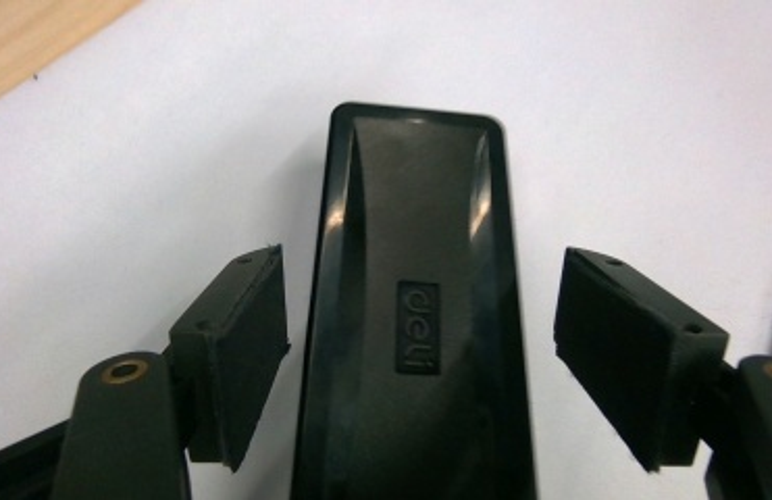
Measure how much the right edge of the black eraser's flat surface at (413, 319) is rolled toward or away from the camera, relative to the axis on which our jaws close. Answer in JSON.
{"direction": "away", "degrees": 6}

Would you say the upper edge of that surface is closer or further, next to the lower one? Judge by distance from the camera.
Further.

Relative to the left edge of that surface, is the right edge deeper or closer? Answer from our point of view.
Deeper.

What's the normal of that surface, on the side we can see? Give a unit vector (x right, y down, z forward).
x=0.12, y=-0.37, z=-0.92

